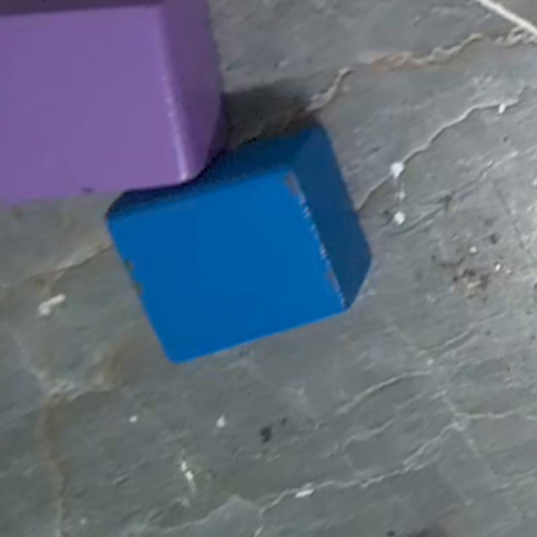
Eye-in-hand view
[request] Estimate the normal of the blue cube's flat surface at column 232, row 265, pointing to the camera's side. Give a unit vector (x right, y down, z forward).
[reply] x=-0.28, y=0.53, z=-0.80
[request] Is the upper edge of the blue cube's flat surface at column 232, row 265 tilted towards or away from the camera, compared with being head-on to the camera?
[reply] Towards.
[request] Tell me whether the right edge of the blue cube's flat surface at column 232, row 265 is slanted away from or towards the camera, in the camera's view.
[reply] Towards.
